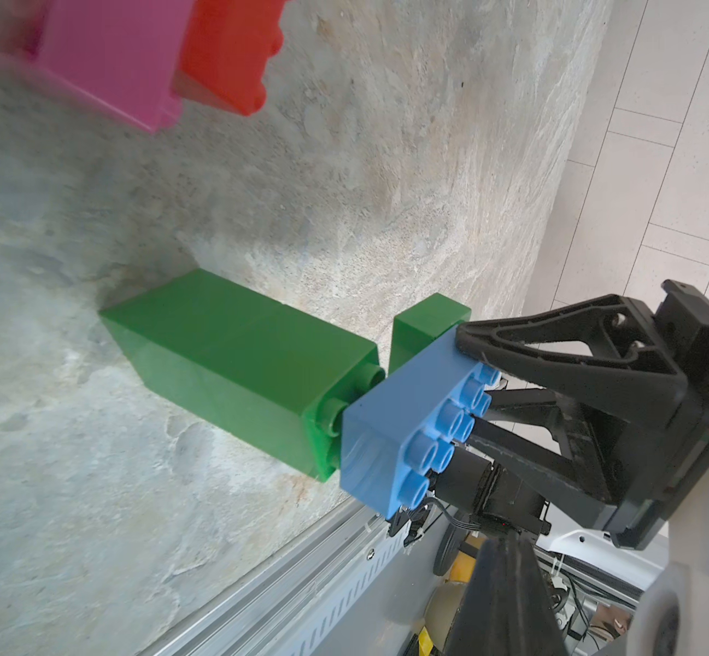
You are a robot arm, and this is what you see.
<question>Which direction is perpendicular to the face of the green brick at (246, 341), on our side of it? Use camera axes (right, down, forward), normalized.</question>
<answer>[-0.10, -0.77, -0.63]</answer>
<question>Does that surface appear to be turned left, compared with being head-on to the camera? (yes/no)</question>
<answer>Yes.</answer>
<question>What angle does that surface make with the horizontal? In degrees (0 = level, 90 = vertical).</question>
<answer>88°.</answer>
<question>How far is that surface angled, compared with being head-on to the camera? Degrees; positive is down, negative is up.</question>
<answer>-50</answer>
